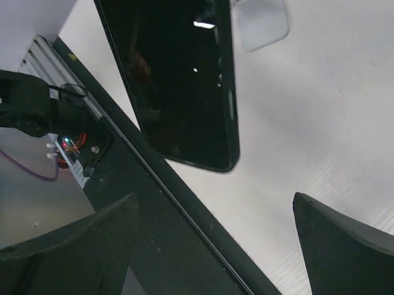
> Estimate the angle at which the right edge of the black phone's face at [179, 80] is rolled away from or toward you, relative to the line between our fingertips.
toward me by 28°
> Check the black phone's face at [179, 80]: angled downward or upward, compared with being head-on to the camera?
downward
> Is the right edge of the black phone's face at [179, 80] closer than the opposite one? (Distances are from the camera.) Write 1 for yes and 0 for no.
1
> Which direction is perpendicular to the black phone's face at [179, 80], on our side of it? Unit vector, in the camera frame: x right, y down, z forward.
(-0.52, 0.54, -0.66)
